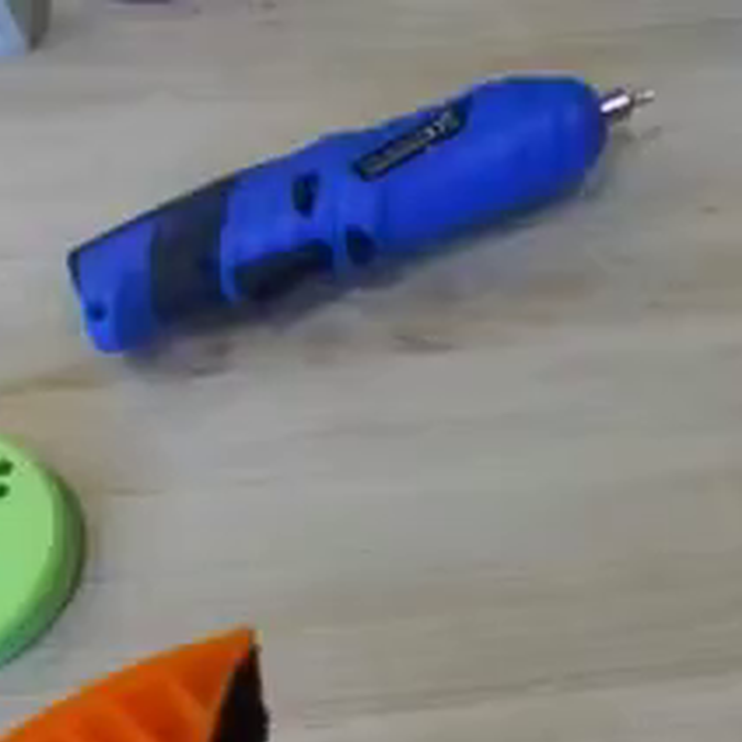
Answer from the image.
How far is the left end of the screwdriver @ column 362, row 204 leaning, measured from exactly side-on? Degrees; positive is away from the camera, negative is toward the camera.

-5

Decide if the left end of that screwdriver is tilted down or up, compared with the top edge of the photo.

Down.

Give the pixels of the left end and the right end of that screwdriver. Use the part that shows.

column 78, row 315 and column 645, row 94

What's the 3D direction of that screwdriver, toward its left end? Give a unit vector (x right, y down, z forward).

(-0.92, 0.38, -0.05)

